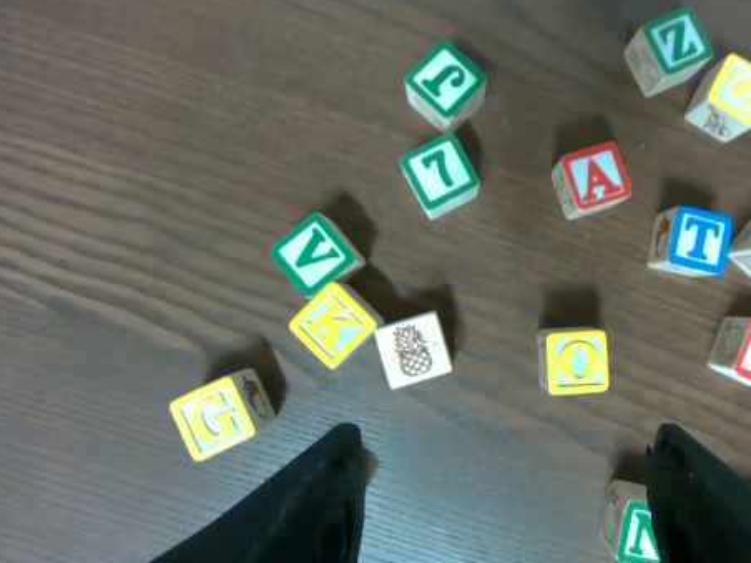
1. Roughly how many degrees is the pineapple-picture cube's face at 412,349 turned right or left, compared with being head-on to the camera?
left by 4°
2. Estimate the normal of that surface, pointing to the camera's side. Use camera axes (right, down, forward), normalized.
(-0.13, -0.01, -0.99)
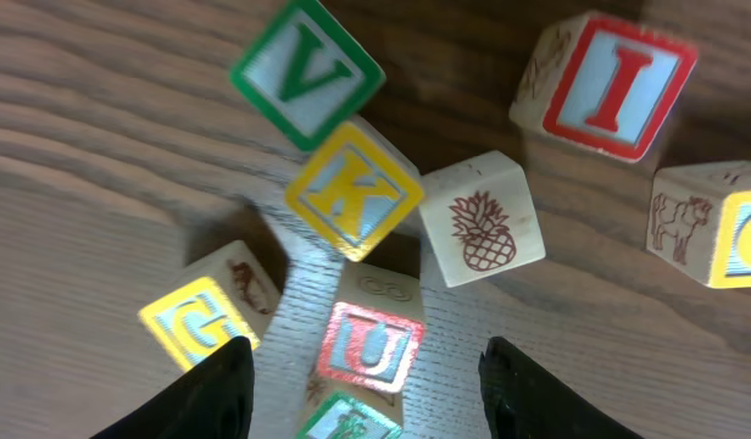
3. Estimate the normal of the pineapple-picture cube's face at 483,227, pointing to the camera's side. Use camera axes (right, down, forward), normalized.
(-0.02, 0.32, -0.95)
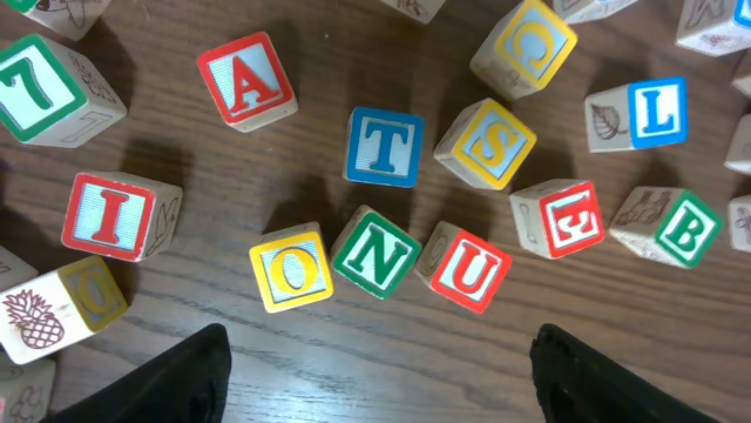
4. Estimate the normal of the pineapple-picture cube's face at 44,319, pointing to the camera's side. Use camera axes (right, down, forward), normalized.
(0.13, 0.11, -0.99)
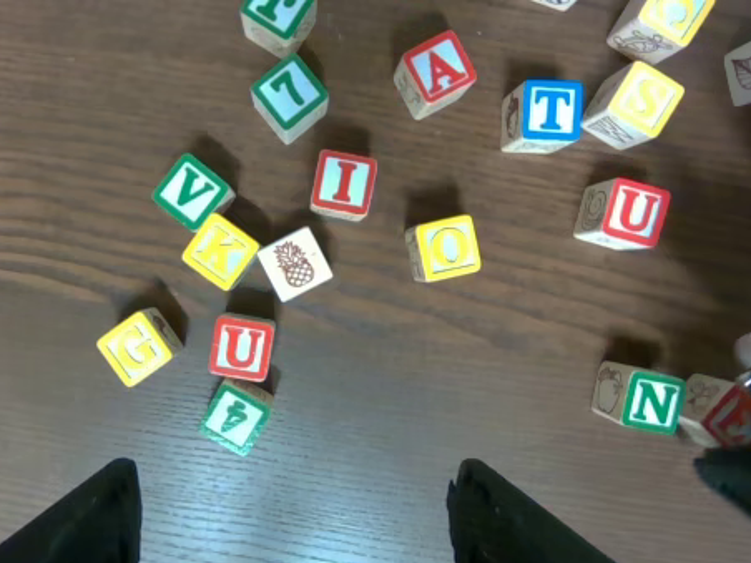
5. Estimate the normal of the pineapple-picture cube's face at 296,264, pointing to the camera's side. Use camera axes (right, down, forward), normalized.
(0.14, 0.03, -0.99)
